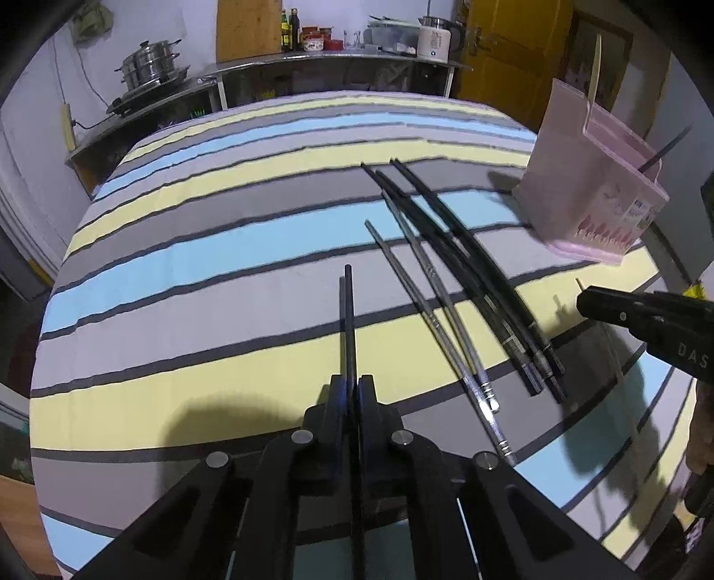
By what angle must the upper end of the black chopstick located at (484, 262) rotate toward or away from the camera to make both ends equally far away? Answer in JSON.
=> {"turn": "toward", "degrees": 29}
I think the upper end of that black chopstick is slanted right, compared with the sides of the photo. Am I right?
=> No
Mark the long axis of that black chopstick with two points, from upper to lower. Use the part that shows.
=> (393, 158) and (556, 379)
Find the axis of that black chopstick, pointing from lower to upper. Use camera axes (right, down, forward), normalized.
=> (-0.36, -0.77, 0.52)
